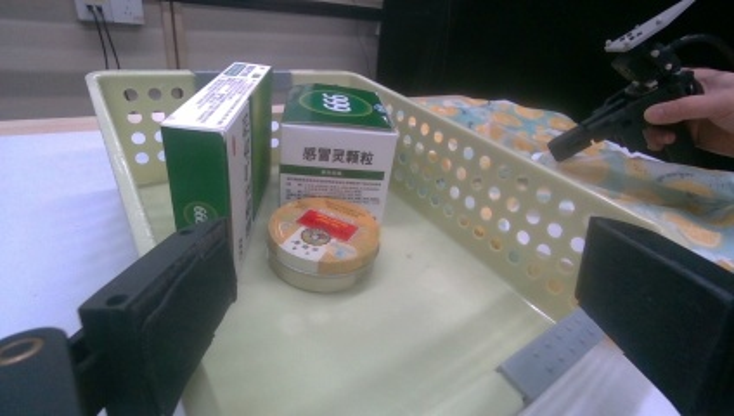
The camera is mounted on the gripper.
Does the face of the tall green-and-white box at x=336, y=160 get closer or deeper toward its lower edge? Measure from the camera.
Deeper
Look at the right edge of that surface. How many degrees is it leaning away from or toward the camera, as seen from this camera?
4° away
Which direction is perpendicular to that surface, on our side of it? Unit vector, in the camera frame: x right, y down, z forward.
x=0.14, y=0.54, z=-0.83
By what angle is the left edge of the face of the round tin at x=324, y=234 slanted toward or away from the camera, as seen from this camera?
7° toward
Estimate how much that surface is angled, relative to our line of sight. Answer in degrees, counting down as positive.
-51
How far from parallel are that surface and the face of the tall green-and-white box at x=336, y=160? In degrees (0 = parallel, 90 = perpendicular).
88°
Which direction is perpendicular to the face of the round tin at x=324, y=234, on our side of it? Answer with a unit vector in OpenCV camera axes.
x=0.14, y=-0.82, z=-0.56
